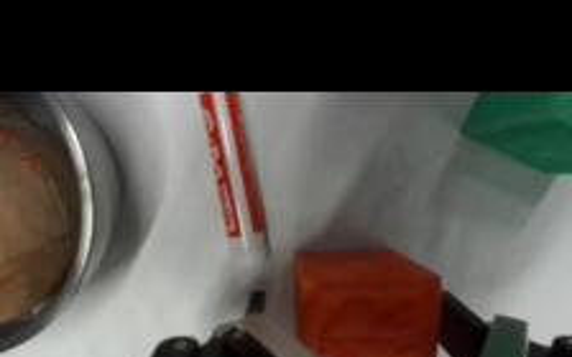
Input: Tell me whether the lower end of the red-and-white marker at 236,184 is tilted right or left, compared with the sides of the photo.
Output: right
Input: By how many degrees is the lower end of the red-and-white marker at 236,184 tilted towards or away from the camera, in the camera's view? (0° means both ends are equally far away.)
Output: towards the camera by 2 degrees
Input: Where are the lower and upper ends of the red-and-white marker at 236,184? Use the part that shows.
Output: 254,265 and 215,91
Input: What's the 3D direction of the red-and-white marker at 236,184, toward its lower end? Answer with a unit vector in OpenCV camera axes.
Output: [0.19, 0.98, -0.02]
